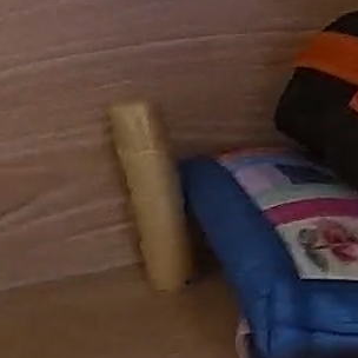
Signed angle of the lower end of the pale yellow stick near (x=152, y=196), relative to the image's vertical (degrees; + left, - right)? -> -14
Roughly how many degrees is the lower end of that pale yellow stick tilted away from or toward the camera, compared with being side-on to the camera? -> away by 16°
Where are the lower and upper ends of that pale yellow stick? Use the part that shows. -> (x=175, y=292) and (x=126, y=100)
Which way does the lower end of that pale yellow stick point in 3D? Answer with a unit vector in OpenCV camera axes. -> x=0.18, y=0.95, z=0.25
